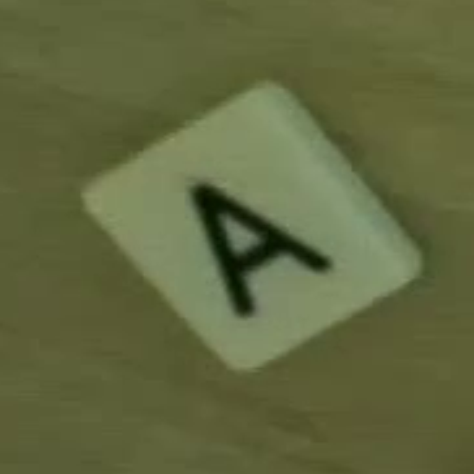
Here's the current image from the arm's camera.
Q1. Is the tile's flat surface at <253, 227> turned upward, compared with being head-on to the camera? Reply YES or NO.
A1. NO

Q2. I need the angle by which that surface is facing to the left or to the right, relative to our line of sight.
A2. To the left by 28°.

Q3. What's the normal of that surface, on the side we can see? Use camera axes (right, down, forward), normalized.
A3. [-0.45, 0.32, -0.83]

